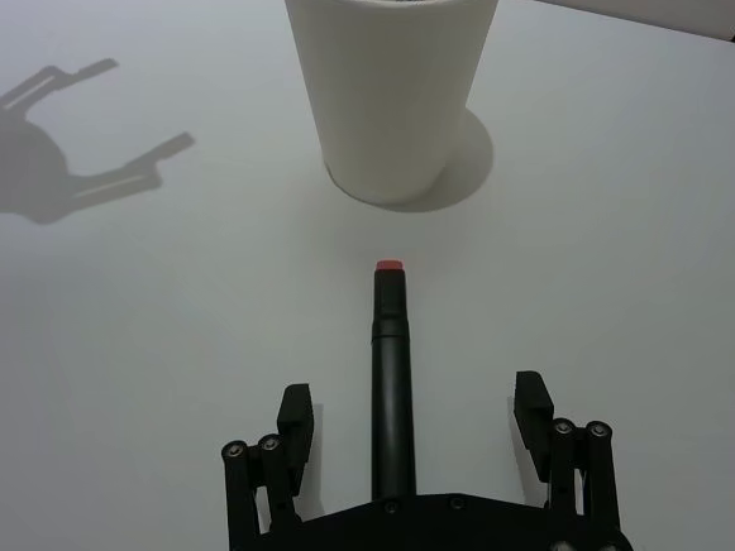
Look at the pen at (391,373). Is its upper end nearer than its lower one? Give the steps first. Ends: upper (389,260); lower (393,498)
Axis, lower to upper (right, down, forward): x=0.01, y=-0.87, z=0.49
Result: No.
